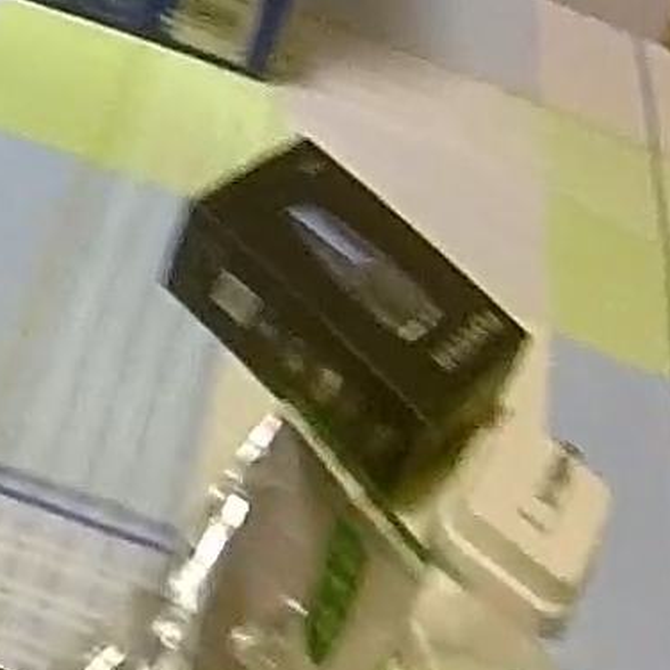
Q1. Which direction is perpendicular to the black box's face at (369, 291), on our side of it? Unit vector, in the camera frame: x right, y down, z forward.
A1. (0.37, -0.65, -0.66)

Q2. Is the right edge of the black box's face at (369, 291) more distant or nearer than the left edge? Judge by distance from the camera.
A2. More distant.

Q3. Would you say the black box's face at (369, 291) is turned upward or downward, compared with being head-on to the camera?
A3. Upward.

